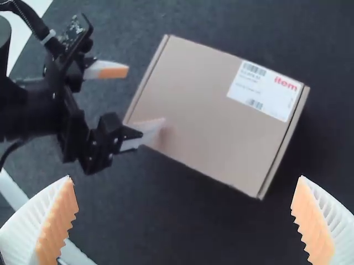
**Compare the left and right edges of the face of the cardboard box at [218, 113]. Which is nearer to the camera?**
right

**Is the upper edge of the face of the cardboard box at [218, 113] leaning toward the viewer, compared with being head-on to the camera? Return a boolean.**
false

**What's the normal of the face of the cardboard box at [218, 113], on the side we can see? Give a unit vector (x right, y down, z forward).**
[-0.34, -0.17, -0.93]

